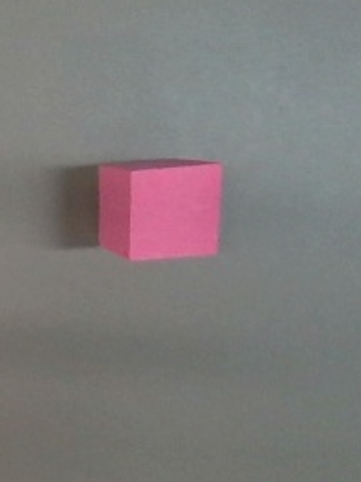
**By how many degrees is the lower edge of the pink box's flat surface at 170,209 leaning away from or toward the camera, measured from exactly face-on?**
8° away from the camera

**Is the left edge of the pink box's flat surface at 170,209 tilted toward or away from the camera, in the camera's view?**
toward the camera

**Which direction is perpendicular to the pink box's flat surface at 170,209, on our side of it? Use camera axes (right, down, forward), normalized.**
[0.40, 0.16, -0.90]

